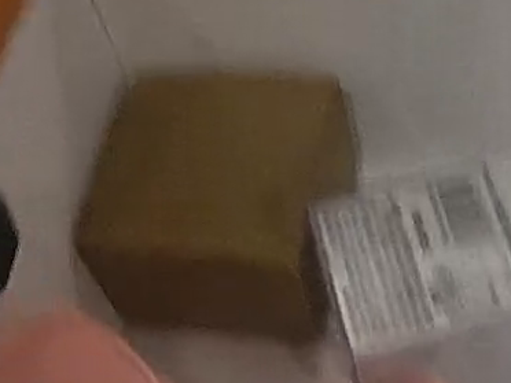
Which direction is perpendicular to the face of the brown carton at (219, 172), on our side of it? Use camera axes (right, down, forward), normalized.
x=-0.21, y=-0.57, z=-0.79
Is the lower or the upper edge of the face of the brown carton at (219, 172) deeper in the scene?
upper
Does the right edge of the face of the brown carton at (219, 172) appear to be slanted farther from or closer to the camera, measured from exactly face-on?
closer
